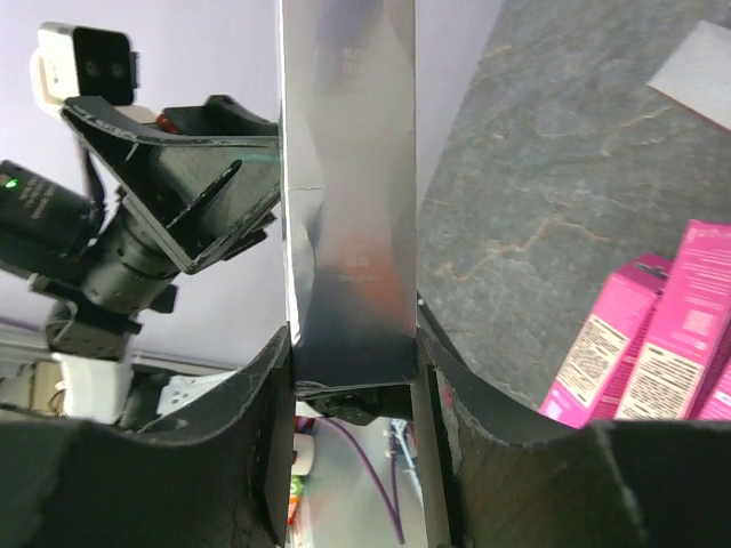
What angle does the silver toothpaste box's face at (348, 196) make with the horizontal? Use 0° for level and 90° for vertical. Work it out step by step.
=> Normal (right, down, forward): x=0.19, y=0.11, z=-0.98
Up: x=-0.92, y=-0.22, z=-0.33
Result: 83 degrees
